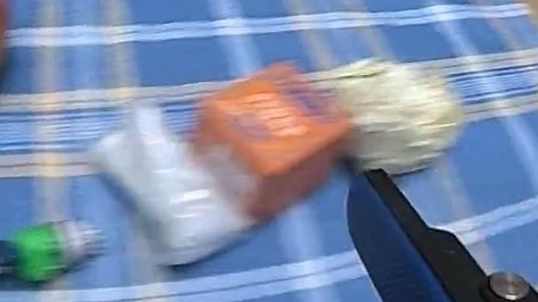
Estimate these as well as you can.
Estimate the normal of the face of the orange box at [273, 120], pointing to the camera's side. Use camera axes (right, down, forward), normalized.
[0.20, -0.59, -0.78]
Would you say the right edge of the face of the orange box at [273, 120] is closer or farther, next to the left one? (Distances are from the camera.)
Farther
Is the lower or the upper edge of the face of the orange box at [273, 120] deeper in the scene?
The upper edge
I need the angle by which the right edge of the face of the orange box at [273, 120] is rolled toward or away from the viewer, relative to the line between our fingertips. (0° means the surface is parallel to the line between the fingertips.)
Away from the viewer by 2 deg
